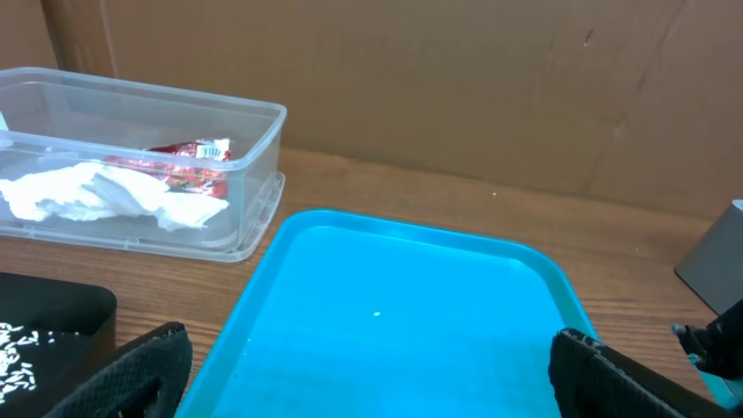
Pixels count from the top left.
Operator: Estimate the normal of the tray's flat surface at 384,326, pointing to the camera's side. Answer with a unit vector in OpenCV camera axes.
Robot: [0.15, -0.85, -0.51]
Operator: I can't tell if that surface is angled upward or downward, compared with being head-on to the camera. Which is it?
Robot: Upward
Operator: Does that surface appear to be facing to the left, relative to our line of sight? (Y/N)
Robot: N
